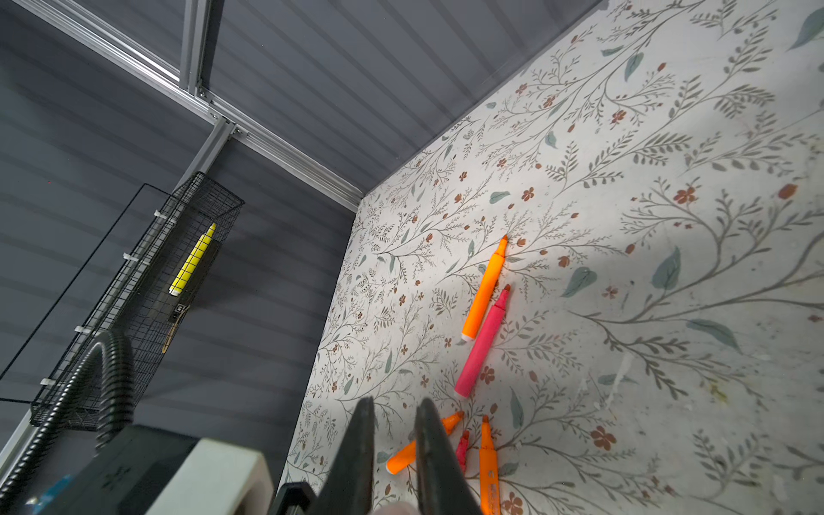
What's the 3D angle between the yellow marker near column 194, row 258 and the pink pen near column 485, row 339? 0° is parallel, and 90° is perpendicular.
28°.
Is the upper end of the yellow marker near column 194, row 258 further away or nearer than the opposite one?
Further away.
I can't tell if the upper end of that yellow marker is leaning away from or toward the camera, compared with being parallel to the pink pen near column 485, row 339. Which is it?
Away from the camera.
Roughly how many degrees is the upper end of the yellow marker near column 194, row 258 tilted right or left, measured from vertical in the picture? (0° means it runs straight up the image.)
31° right.
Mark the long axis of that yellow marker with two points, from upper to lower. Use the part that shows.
column 215, row 223 and column 172, row 295
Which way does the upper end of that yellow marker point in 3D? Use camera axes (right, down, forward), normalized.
x=0.19, y=-0.86, z=0.47
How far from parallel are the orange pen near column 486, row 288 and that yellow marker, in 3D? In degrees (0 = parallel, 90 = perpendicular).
23°.
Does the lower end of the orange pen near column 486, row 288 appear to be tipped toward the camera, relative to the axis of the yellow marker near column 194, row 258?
No.
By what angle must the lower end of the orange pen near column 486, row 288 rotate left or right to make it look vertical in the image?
Turn it 21° right.
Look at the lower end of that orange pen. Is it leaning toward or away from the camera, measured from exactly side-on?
Toward the camera.
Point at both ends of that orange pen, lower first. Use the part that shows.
column 466, row 341 and column 507, row 235
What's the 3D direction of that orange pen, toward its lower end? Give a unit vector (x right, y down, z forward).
x=-0.41, y=0.90, z=-0.14
